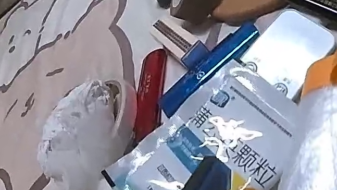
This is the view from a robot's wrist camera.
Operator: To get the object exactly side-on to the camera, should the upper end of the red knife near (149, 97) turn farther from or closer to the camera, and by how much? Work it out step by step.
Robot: Ends: upper (158, 47); lower (142, 147)
Axis, lower to upper (right, down, forward): x=0.11, y=-0.80, z=0.59
Result: turn it 36 degrees closer to the camera
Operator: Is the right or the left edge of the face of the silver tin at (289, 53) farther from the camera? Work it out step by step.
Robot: Normal (right, down, forward): x=-0.51, y=-0.30, z=-0.81
Result: left
